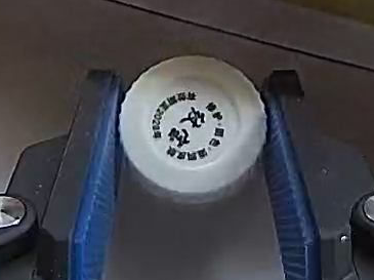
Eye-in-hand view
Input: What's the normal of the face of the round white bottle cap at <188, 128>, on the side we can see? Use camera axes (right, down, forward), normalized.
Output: (0.02, -0.22, -0.98)
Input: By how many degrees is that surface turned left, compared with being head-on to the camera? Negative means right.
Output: -1
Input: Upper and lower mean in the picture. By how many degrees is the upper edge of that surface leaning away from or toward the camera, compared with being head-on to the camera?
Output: 13 deg away
